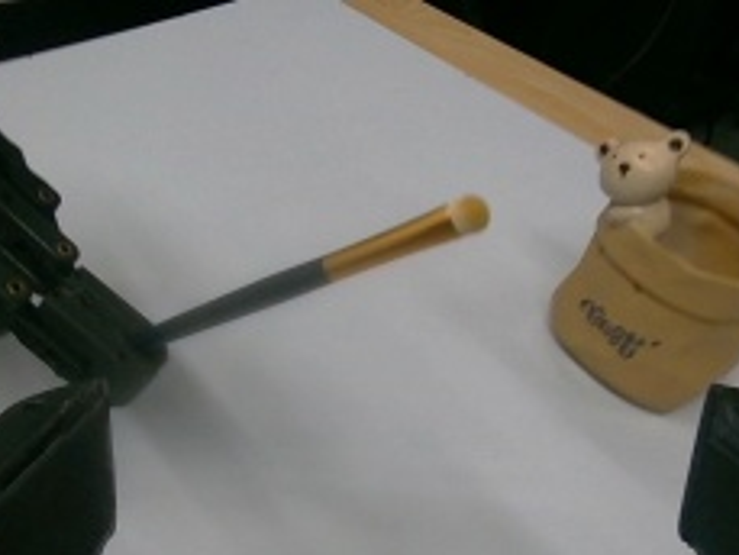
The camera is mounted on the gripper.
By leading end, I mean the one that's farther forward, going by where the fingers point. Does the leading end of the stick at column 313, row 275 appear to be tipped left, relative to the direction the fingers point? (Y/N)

Y

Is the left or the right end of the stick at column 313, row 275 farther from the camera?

Left

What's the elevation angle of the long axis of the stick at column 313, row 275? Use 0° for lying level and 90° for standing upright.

35 deg

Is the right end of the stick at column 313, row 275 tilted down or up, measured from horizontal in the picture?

Up

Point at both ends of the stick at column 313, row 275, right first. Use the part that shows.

column 489, row 208 and column 142, row 341

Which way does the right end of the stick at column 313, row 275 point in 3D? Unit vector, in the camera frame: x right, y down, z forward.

x=0.84, y=-0.30, z=-0.44

